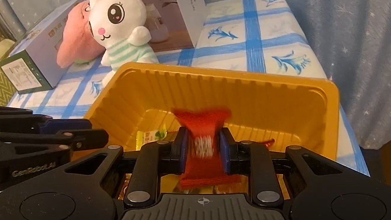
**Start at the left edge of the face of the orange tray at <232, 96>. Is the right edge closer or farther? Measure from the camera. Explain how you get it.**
Normal (right, down, forward): (-0.45, 0.63, -0.63)
Result: closer

